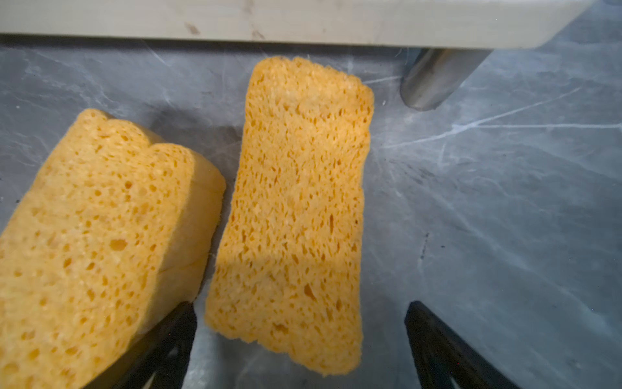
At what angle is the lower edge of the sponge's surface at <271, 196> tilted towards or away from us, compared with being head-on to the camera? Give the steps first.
Normal (right, down, forward): x=0.03, y=-0.17, z=-0.99
Result: towards by 9°
